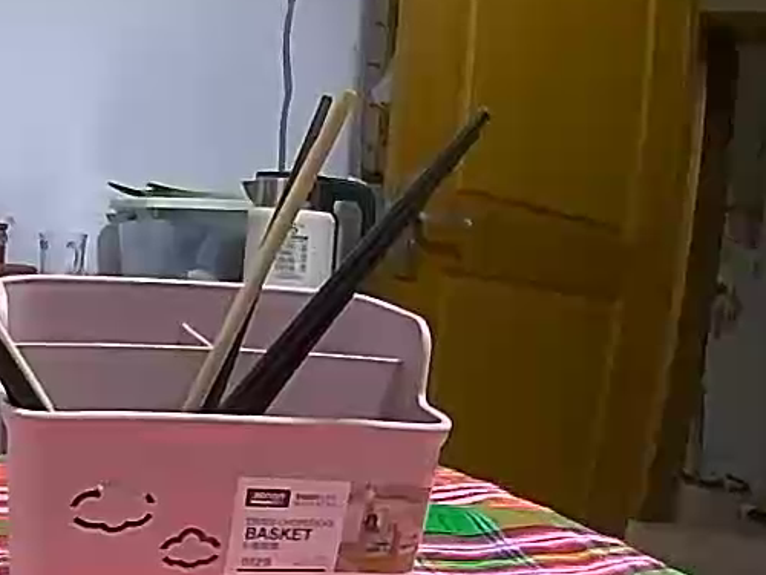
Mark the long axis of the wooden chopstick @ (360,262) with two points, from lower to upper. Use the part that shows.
(235,418) and (488,111)
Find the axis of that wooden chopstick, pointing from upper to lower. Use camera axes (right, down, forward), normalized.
(-0.63, 0.77, -0.10)
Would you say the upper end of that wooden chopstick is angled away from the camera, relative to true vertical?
Yep.
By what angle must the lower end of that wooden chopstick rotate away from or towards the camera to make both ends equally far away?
Turn it away from the camera by 6°.
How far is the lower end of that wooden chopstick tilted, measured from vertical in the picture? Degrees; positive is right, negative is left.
-39
